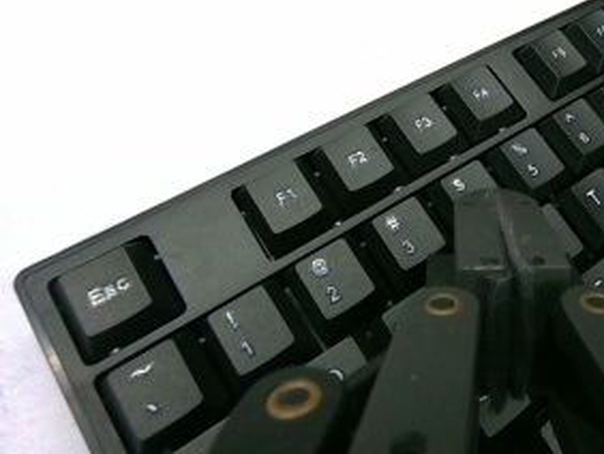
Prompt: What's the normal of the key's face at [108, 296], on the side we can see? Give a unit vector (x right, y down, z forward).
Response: x=-0.11, y=-0.32, z=-0.94

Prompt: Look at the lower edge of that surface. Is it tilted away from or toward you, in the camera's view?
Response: toward

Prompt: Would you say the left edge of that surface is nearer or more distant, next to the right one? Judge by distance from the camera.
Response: more distant

